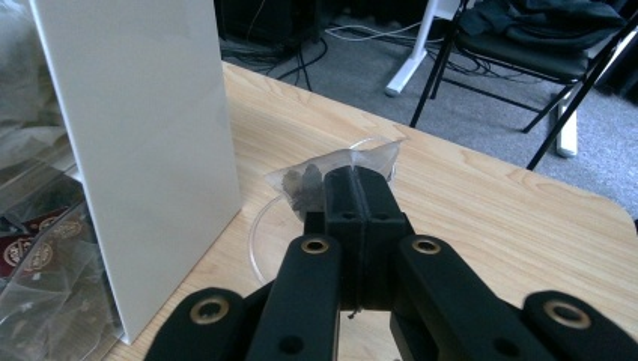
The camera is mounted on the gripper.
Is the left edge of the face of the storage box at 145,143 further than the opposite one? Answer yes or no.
No.
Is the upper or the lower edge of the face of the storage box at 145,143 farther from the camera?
Lower.
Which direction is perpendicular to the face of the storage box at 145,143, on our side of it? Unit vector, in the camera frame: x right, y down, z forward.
[0.91, 0.36, -0.22]
